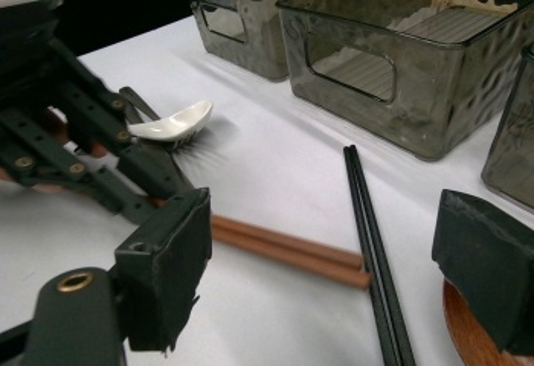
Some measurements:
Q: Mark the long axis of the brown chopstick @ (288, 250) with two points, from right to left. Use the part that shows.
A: (370, 275) and (209, 224)
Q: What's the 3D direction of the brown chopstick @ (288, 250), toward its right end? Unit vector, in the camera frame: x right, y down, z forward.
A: (0.88, 0.22, -0.41)
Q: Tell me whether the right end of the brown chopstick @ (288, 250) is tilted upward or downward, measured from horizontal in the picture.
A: down
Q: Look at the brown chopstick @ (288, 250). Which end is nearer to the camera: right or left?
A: right
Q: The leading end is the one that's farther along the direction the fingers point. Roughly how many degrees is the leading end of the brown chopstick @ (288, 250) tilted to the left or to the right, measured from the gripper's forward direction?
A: 66° left
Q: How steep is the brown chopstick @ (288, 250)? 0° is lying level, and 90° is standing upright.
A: 3°
